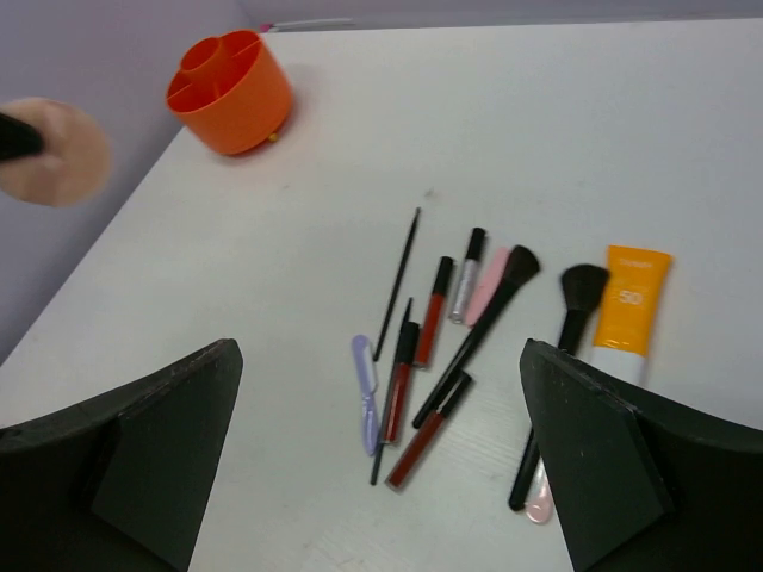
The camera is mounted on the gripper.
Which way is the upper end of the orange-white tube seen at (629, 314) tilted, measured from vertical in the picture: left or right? Right
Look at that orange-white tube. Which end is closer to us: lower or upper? Lower
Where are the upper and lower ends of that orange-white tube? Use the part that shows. (643, 249) and (615, 378)
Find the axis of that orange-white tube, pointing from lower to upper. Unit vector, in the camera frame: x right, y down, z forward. x=0.38, y=-0.85, z=0.36
